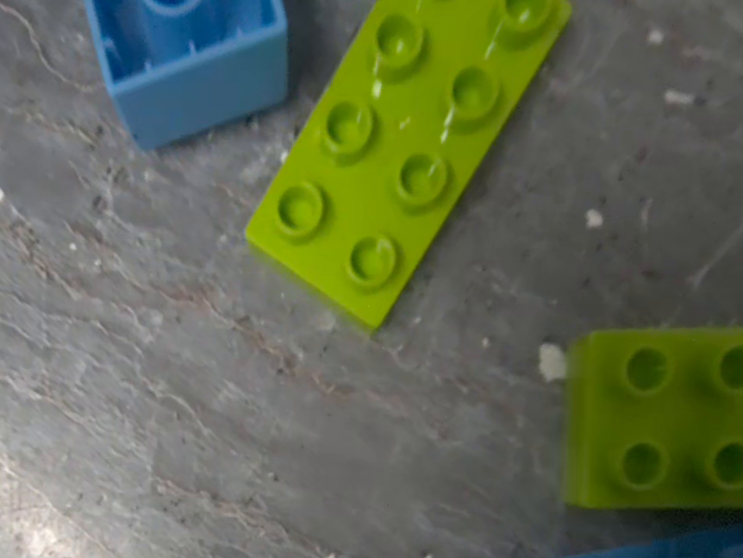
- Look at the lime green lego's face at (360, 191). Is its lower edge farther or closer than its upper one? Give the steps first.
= Normal (right, down, forward): x=0.15, y=-0.24, z=-0.96
Result: closer
